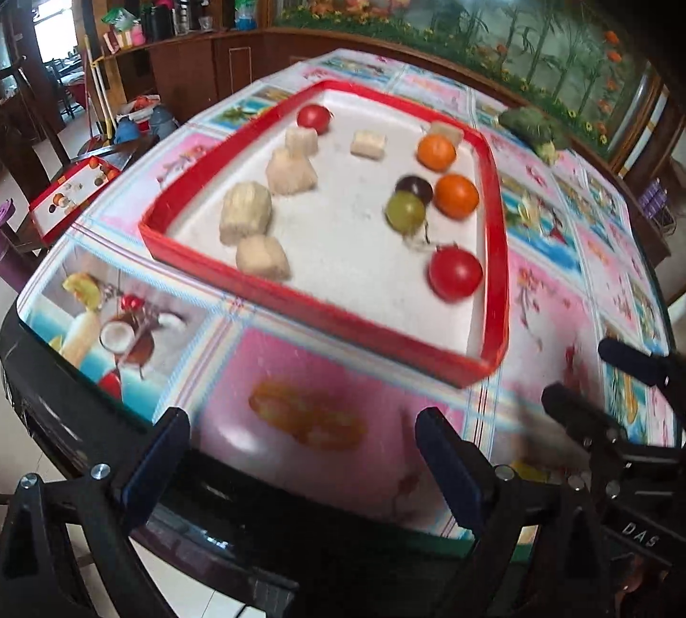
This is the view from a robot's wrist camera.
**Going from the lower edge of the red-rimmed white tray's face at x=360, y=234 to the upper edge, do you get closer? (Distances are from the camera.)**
no

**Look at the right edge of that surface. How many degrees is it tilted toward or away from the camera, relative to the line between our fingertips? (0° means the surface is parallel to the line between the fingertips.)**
away by 3°

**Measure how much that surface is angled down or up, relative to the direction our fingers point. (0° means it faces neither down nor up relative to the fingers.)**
up by 40°

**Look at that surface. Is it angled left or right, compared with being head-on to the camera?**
right

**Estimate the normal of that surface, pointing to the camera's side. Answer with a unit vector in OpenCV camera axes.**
[0.19, -0.48, -0.86]

